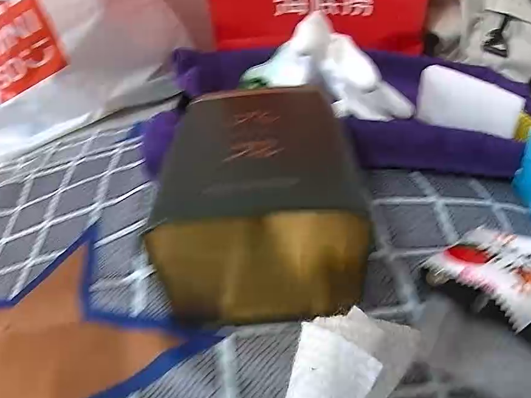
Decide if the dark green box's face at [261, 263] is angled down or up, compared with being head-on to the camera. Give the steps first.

Normal (right, down, forward): x=0.00, y=0.60, z=-0.80
Result: down

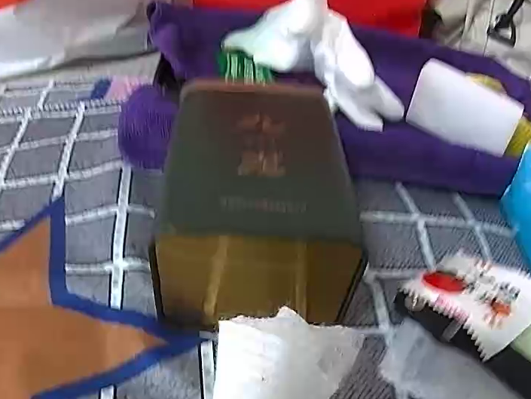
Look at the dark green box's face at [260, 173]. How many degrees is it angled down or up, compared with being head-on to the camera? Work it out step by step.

Normal (right, down, forward): x=0.10, y=-0.75, z=-0.65
Result: up by 52 deg

